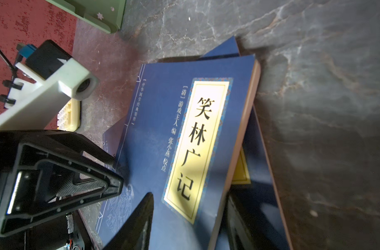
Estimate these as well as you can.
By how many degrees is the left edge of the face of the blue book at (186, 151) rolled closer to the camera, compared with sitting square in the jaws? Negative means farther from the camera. -38
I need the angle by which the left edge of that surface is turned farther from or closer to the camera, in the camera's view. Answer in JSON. {"direction": "farther", "degrees": 39}
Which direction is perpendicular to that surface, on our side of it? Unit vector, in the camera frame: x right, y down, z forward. [-0.61, -0.17, -0.78]
